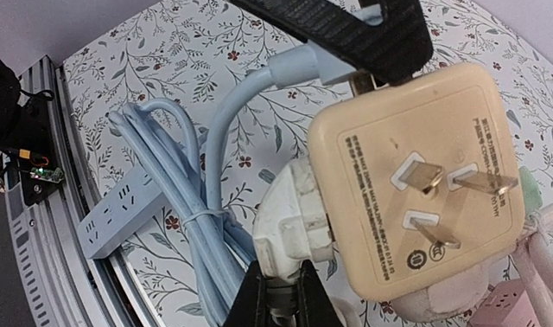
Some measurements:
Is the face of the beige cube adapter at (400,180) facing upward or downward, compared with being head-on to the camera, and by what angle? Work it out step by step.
Normal (right, down, forward): x=-0.21, y=0.08, z=-0.97
Result: 8 degrees down
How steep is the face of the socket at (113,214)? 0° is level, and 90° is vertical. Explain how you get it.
Normal (right, down, forward): x=-0.29, y=-0.16, z=-0.94
Up: x=-0.06, y=-0.41, z=-0.91
Result: 20 degrees
